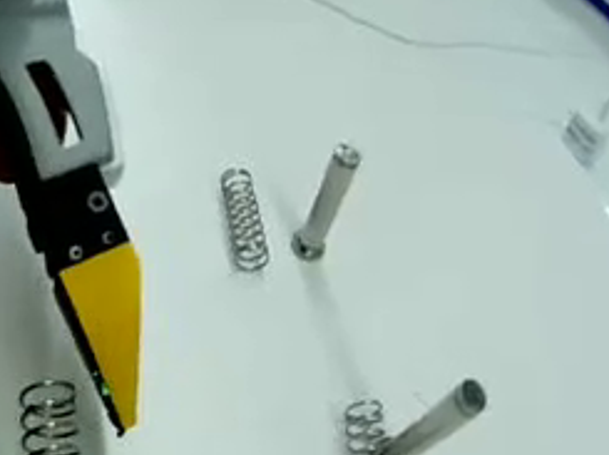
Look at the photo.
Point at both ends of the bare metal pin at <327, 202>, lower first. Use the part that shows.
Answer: <301, 258> and <351, 146>
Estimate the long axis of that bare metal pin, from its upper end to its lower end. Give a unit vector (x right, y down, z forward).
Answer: (-0.31, 0.65, 0.69)
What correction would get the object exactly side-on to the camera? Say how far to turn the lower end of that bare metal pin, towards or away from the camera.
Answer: Turn it 41 degrees towards the camera
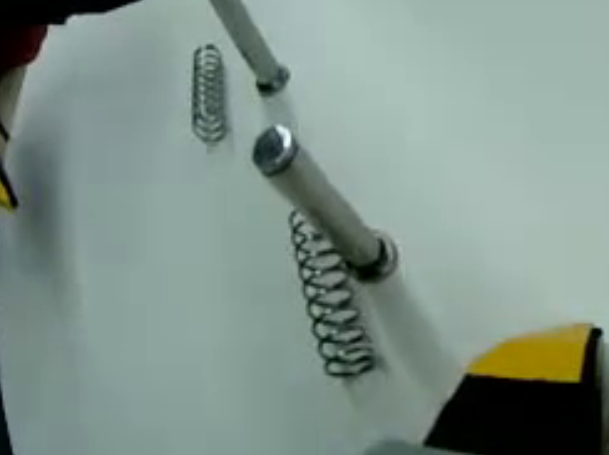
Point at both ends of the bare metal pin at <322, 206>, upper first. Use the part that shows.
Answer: <261, 133> and <389, 275>
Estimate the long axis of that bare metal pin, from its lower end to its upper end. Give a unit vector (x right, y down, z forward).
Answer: (-0.50, -0.46, -0.73)
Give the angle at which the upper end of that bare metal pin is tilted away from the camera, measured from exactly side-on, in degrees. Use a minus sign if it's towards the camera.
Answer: -49
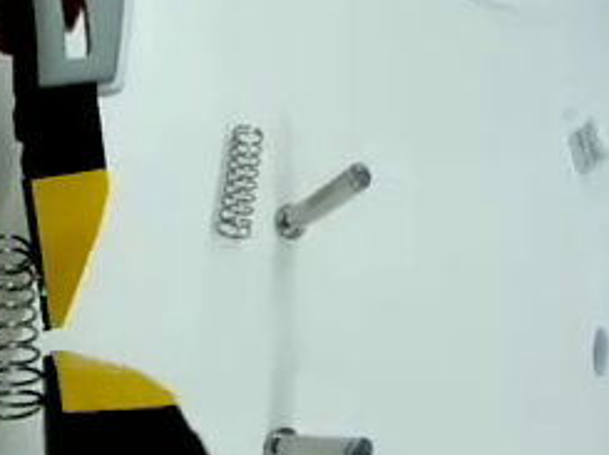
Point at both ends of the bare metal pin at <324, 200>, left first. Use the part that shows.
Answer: <278, 229> and <369, 170>
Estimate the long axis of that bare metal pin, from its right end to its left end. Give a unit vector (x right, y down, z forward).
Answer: (-0.53, 0.28, 0.80)
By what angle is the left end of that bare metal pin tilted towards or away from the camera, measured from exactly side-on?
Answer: 51 degrees away from the camera
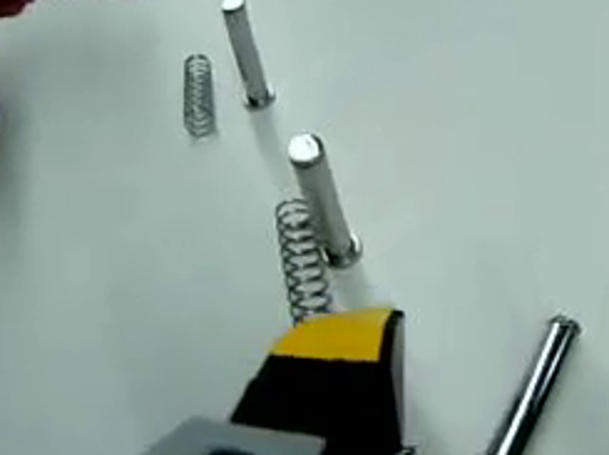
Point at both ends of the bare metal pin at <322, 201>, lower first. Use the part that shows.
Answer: <348, 266> and <300, 134>
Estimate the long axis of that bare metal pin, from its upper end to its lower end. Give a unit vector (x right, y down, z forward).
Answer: (0.25, 0.58, 0.78)
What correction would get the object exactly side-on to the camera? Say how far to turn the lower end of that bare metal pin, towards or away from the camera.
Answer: Turn it 50 degrees towards the camera
